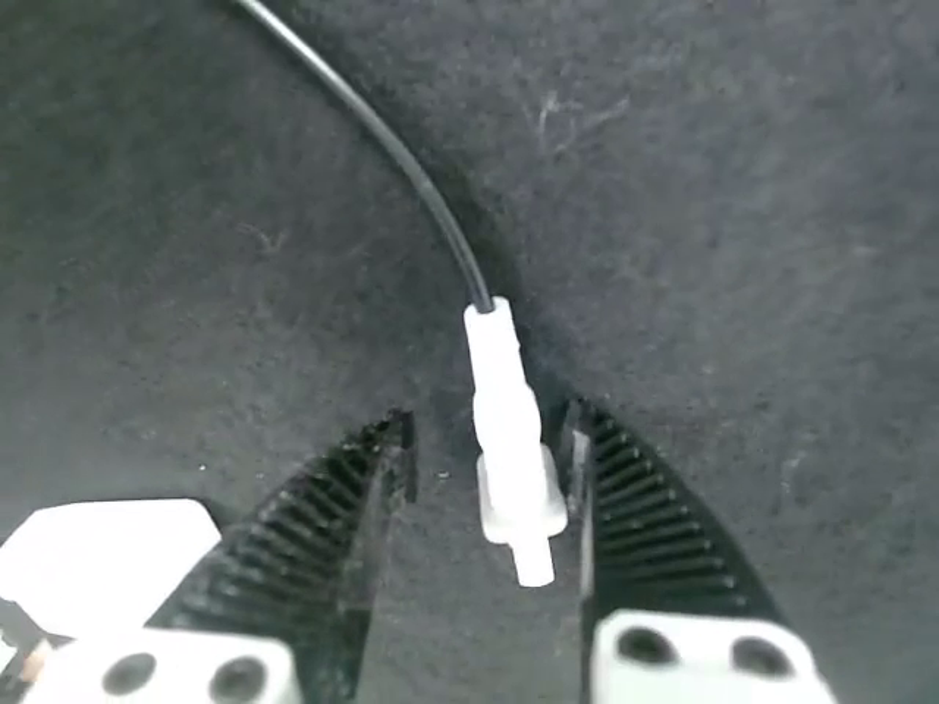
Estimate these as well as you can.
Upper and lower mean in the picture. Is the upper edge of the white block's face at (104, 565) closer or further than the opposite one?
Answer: Closer.
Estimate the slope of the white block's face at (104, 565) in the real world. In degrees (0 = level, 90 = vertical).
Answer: 4°.
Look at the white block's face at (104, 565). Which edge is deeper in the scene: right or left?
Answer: The left edge.
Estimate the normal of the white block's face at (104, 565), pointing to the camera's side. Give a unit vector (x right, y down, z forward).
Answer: [-0.11, 0.49, -0.87]
